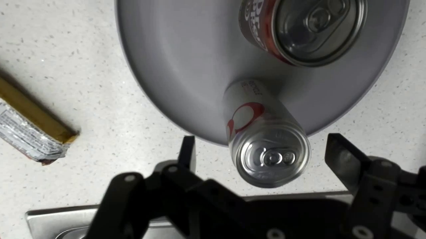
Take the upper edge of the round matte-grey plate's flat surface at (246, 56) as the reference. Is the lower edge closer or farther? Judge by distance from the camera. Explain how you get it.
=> Normal (right, down, forward): (0.04, 0.41, -0.91)
Result: Farther
